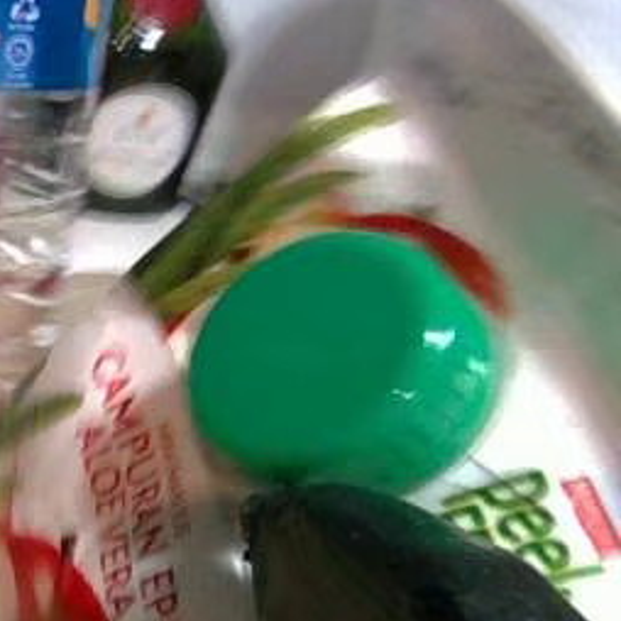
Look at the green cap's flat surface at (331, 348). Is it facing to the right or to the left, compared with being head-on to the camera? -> left
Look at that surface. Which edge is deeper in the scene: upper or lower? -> upper
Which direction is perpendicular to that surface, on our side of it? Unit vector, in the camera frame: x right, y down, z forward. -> x=-0.50, y=-0.37, z=-0.78
